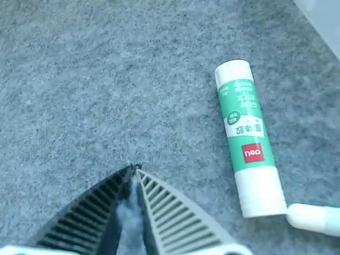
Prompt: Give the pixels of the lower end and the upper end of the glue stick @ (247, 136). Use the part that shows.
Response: (265, 215) and (230, 61)

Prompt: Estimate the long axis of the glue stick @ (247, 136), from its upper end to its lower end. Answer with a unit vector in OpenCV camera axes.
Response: (0.12, 0.93, -0.33)

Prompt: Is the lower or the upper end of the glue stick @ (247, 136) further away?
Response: upper

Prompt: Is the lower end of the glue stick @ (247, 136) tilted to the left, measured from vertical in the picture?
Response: no

